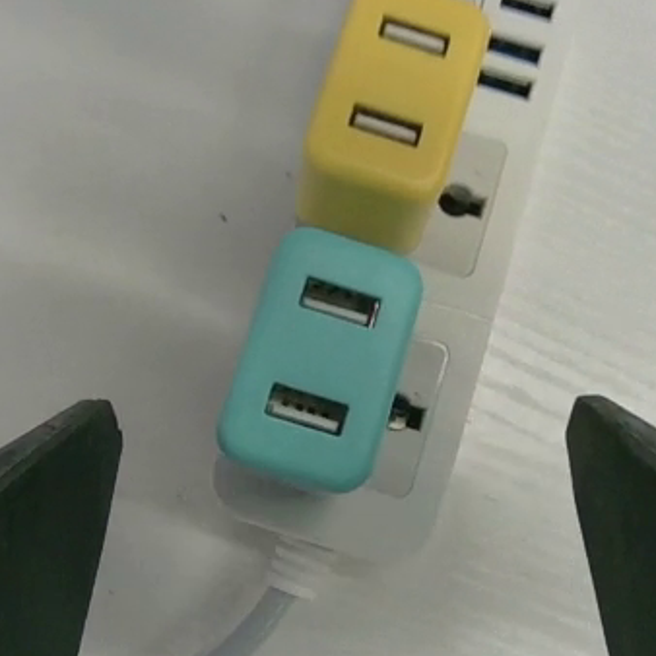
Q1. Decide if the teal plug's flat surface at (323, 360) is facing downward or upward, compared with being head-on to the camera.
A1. up

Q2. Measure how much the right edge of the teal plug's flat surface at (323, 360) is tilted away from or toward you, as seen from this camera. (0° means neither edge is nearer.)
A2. 3 deg away

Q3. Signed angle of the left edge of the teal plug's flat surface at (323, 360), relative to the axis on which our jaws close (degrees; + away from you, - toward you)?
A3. -5

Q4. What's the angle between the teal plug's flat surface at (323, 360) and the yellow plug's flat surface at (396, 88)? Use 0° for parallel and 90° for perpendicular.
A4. 1 deg

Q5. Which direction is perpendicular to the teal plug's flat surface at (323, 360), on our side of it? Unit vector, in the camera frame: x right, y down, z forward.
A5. (0.06, -0.18, -0.98)

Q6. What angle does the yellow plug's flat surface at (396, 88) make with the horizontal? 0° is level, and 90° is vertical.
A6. 2 deg

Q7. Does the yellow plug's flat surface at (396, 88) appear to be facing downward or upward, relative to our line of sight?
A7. up

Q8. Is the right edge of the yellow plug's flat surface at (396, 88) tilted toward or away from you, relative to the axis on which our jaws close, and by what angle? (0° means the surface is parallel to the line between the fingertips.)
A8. 5 deg away

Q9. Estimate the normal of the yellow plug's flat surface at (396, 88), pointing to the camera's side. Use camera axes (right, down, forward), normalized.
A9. (0.05, -0.19, -0.98)

